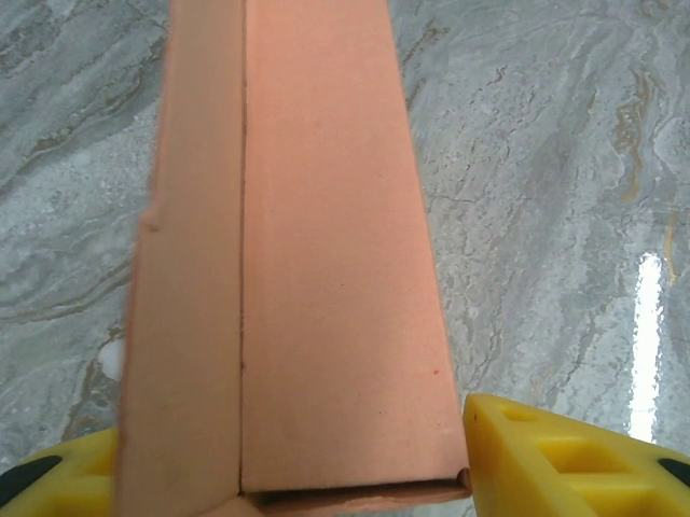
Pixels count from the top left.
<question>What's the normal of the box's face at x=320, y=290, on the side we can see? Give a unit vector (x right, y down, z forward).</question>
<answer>[-0.03, -0.37, -0.93]</answer>
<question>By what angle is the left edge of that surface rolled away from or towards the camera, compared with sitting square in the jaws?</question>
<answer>0°.</answer>
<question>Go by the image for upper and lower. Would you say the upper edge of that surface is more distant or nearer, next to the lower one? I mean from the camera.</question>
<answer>More distant.</answer>
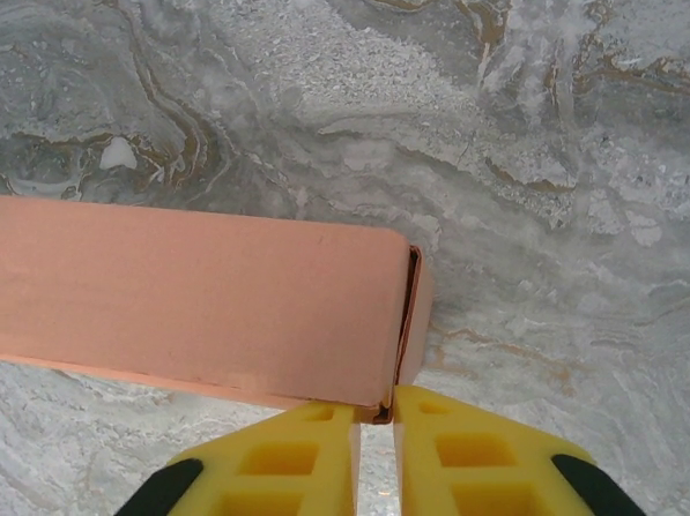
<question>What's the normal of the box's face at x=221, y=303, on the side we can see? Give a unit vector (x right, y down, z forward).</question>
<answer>[-0.25, -0.31, -0.92]</answer>
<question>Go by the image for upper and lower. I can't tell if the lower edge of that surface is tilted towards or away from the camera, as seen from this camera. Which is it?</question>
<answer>Towards.</answer>
